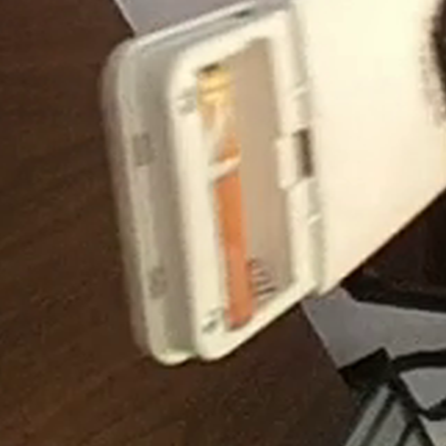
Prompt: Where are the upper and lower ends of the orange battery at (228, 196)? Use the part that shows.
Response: (210, 66) and (242, 327)

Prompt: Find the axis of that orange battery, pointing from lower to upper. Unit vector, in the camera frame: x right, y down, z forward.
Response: x=-0.13, y=-0.94, z=-0.32

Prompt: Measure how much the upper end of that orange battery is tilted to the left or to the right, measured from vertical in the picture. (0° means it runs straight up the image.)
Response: Left by 7°

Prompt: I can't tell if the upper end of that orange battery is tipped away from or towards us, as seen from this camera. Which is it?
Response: Towards

